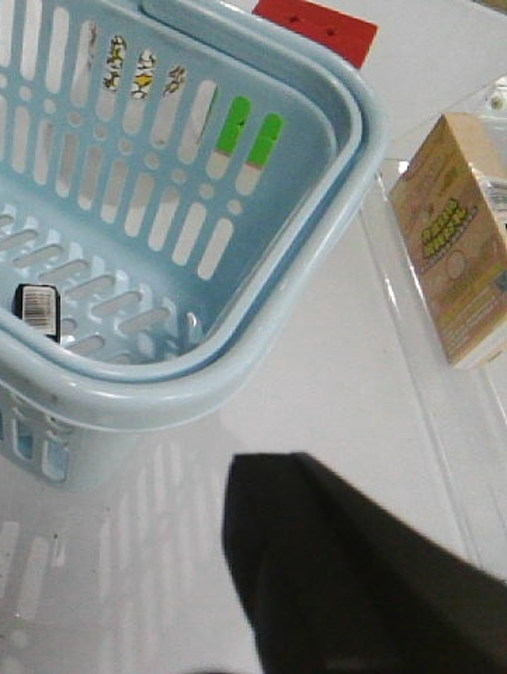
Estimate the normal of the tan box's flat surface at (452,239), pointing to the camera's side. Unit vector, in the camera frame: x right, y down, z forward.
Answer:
x=-0.94, y=-0.04, z=-0.35
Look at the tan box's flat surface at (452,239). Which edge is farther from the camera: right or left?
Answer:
left
